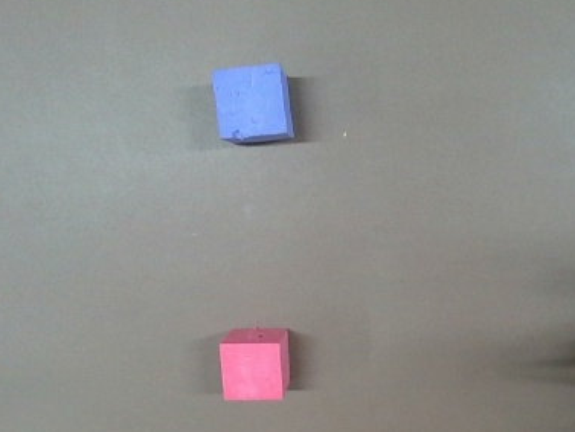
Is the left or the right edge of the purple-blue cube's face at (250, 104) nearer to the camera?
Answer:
right
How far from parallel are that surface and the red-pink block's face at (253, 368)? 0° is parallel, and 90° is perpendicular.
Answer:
3°
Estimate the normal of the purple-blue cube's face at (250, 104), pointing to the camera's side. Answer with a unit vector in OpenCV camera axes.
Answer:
[-0.12, 0.07, -0.99]
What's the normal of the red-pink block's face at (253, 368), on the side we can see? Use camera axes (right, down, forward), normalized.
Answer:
[-0.17, 0.06, -0.98]
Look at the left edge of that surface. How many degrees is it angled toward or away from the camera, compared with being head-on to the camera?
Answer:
13° away
